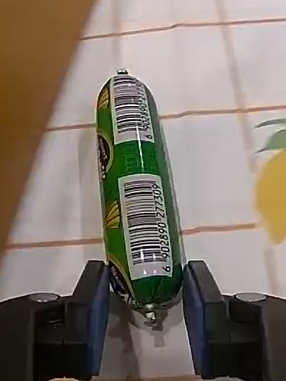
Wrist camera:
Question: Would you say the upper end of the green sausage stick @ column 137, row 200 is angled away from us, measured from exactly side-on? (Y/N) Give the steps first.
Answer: Ends: upper column 119, row 70; lower column 156, row 330
Axis, lower to upper (right, down, forward): (-0.13, -0.86, 0.49)
Result: Y

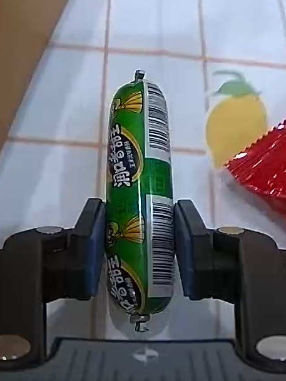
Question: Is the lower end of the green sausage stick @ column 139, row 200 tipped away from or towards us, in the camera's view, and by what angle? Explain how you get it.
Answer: Ends: lower column 140, row 330; upper column 138, row 70
Axis, upper to lower (right, down, forward): (0.01, 0.95, -0.30)
Result: 18° towards us

